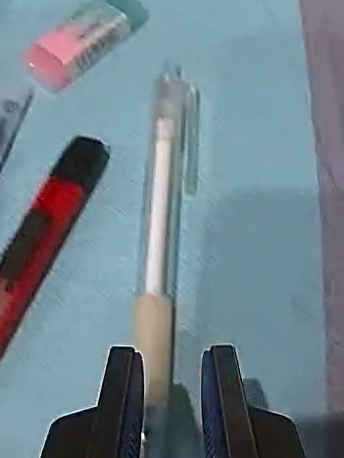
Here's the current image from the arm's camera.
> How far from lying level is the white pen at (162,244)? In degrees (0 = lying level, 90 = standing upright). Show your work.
Ends: upper (179,65); lower (146,422)
Axis, lower to upper (right, down, forward): x=0.07, y=-0.87, z=0.50
Up: x=-0.18, y=-0.49, z=-0.85
Result: 1 degree
